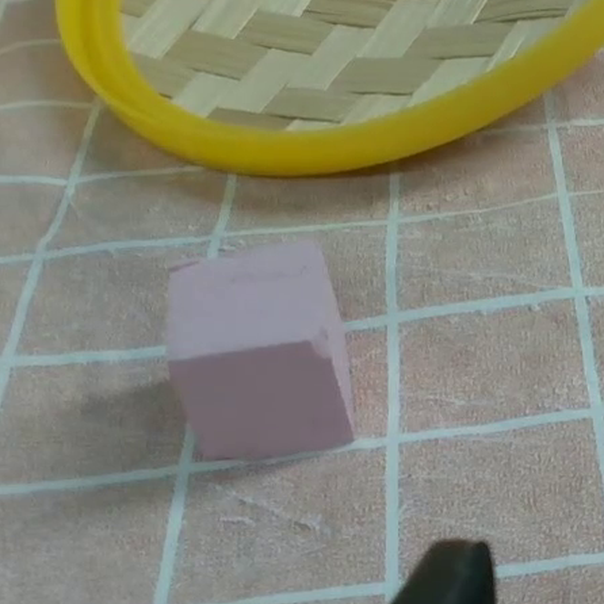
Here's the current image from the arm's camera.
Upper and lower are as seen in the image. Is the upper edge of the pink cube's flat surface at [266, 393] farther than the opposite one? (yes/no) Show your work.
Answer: Normal (right, down, forward): [-0.02, 0.66, -0.75]
Result: No
